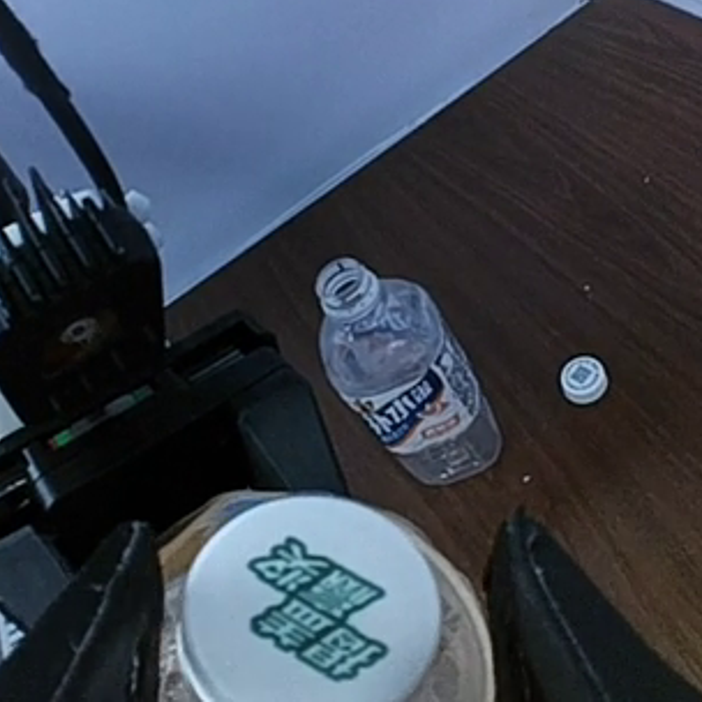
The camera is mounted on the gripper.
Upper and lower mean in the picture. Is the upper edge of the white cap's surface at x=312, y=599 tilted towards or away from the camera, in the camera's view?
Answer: Away from the camera
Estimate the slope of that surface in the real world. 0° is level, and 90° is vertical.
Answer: 26°
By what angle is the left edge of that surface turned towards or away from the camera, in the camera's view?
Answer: 0°
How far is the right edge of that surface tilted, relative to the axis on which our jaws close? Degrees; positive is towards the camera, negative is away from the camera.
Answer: -2
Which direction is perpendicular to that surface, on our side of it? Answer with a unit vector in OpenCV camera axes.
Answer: [0.04, -0.55, -0.84]
